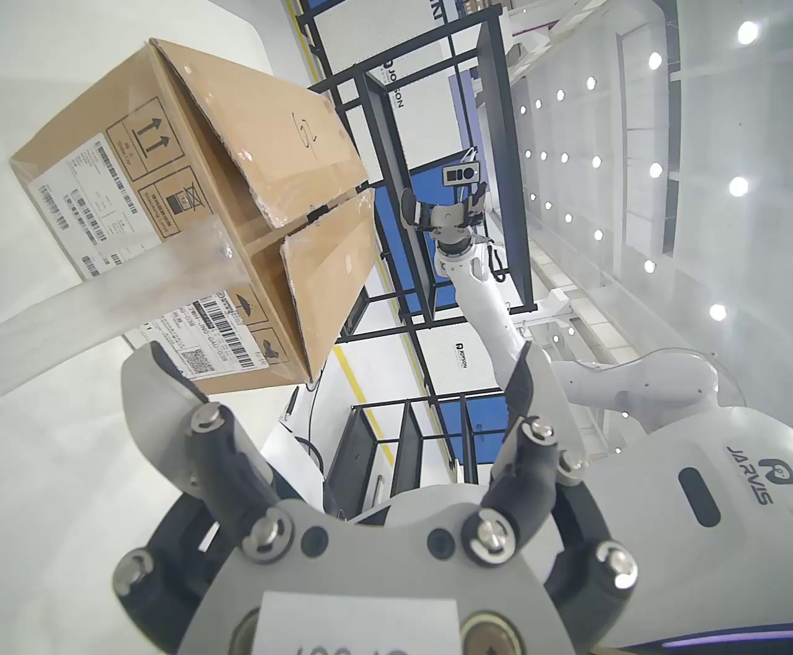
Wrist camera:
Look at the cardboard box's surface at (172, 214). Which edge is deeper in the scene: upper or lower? The lower edge
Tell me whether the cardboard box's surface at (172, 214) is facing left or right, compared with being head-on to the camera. Left
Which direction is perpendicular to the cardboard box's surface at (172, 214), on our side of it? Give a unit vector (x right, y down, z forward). (-0.10, 0.51, -0.86)
